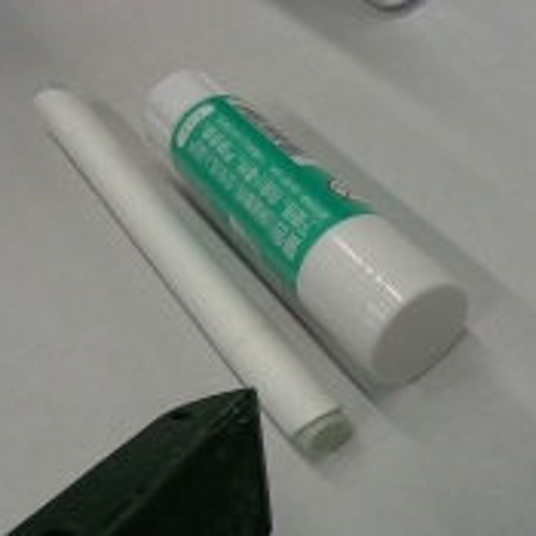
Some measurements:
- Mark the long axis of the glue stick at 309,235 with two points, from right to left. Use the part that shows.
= 438,358 and 156,88
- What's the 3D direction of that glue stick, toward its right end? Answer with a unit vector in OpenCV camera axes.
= (0.51, 0.55, -0.66)
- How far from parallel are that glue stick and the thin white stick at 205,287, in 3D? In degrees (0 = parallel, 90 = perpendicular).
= 3 deg.
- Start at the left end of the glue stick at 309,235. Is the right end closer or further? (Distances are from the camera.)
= Closer.
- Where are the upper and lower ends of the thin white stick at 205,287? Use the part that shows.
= 42,91 and 337,446
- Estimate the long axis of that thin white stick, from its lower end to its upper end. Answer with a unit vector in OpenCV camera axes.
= (-0.48, -0.55, 0.69)
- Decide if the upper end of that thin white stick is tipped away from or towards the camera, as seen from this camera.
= Away from the camera.
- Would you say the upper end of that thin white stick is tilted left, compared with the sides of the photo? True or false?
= True.
